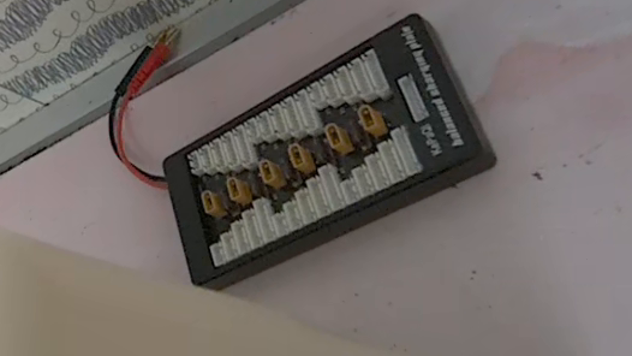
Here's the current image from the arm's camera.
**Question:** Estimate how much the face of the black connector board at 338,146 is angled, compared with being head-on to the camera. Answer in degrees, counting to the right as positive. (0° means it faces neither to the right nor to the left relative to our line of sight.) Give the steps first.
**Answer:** Normal (right, down, forward): (-0.45, -0.19, -0.87)
Result: -26

